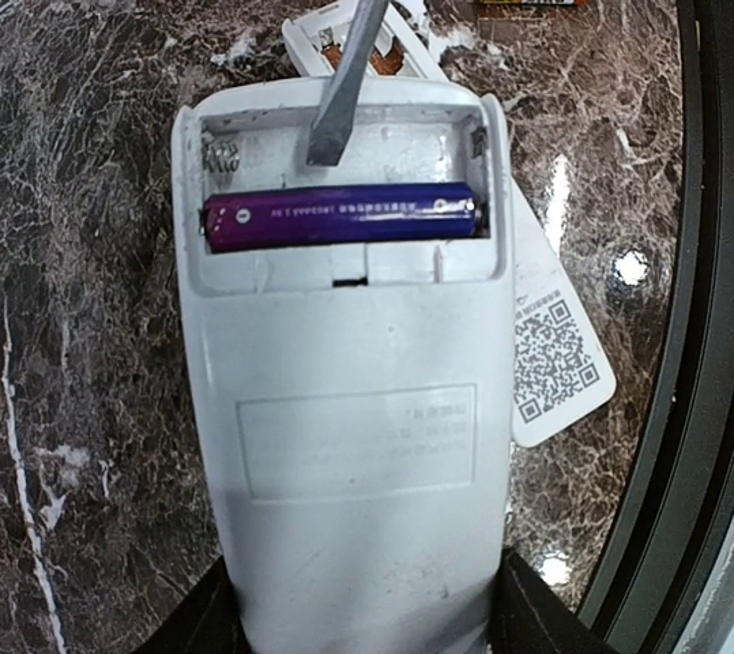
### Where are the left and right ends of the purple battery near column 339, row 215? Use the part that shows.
column 203, row 227 and column 475, row 210

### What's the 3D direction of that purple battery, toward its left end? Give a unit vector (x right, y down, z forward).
[-0.99, 0.08, -0.10]

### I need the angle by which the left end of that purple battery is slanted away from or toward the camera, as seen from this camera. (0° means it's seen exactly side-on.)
toward by 4°

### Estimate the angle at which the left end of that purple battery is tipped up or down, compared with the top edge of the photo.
down by 4°

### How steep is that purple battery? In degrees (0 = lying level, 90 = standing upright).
8°

